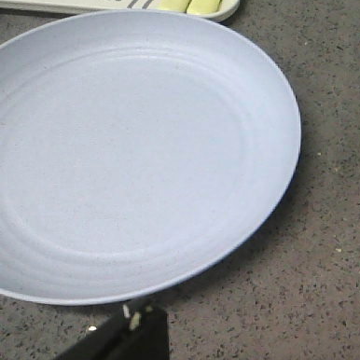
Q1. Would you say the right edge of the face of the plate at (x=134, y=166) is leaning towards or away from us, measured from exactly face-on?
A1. towards us

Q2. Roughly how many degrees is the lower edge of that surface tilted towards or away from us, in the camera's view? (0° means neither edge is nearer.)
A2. 38 deg towards us

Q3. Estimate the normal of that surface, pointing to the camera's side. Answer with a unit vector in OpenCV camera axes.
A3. (-0.18, -0.57, -0.80)

